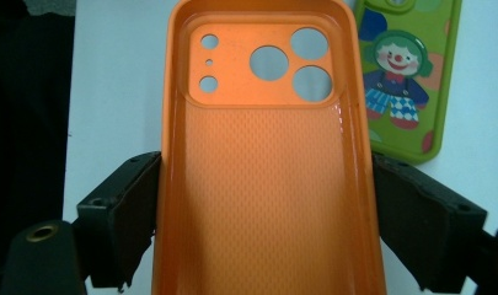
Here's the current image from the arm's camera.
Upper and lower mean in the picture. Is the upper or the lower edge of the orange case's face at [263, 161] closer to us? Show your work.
Normal (right, down, forward): x=0.06, y=-0.21, z=-0.98
Result: lower
